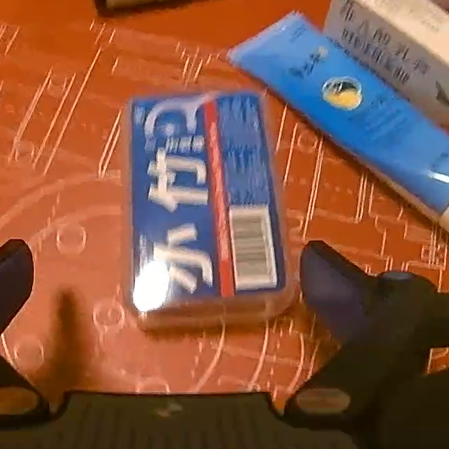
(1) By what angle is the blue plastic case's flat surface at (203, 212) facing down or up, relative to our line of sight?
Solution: 20° up
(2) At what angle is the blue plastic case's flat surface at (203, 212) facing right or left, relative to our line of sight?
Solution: 1° right
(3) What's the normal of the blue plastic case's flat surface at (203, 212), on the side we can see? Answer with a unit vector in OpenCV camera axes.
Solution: (0.05, -0.33, -0.94)
